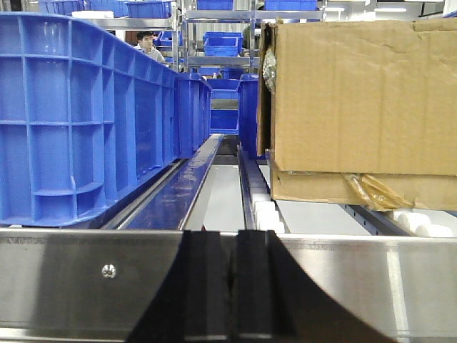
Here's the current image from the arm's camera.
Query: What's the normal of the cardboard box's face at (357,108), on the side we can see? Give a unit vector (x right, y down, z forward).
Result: [-0.11, 0.13, -0.98]
